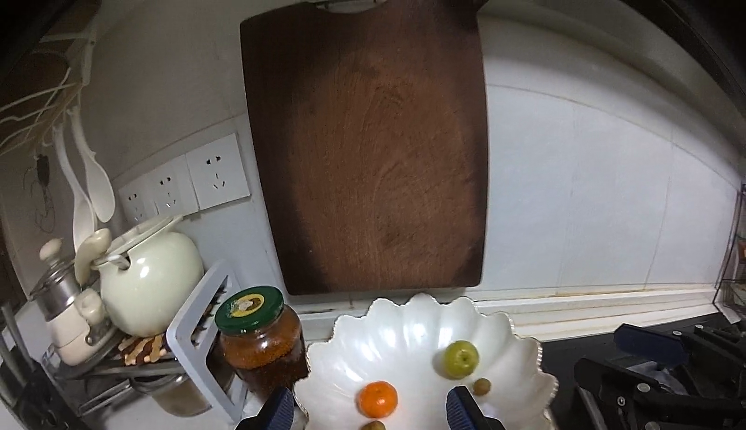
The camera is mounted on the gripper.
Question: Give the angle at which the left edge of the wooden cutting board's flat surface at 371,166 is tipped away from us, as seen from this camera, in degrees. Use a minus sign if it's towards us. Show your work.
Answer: Normal (right, down, forward): [-0.04, 0.28, -0.96]
Result: 3

